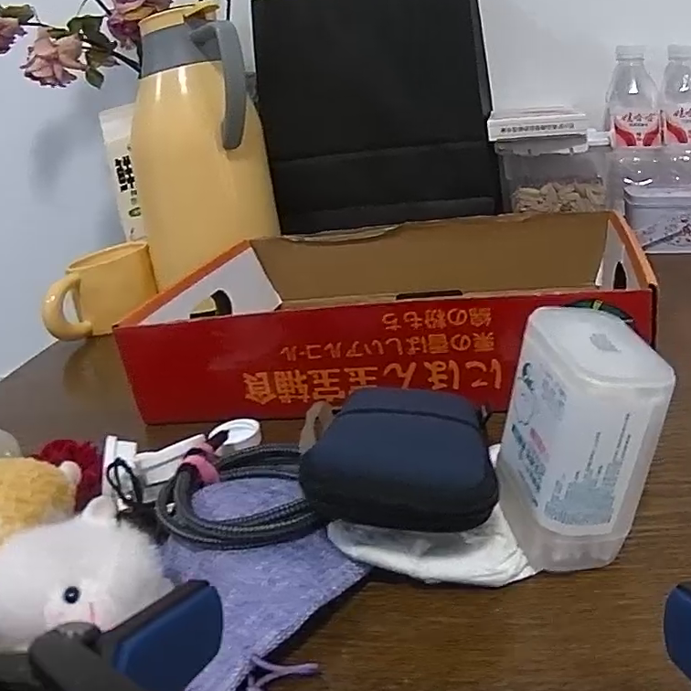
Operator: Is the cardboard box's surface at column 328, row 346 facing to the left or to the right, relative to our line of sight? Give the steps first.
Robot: Normal (right, down, forward): (-0.25, 0.42, -0.87)
Result: To the left.
